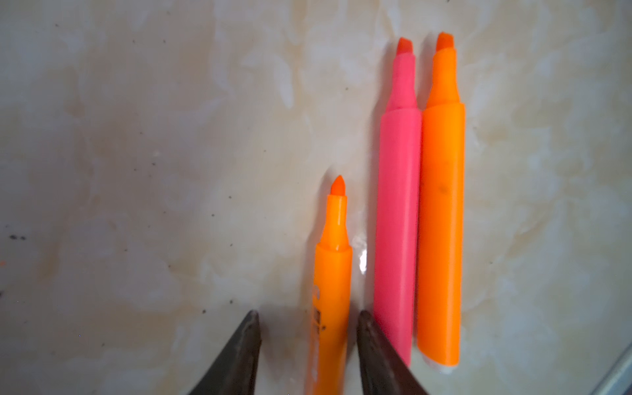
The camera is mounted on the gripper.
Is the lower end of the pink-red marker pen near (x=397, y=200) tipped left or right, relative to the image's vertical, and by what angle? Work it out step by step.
Ends: lower (x=391, y=361); upper (x=402, y=38)
Result: 2 degrees left
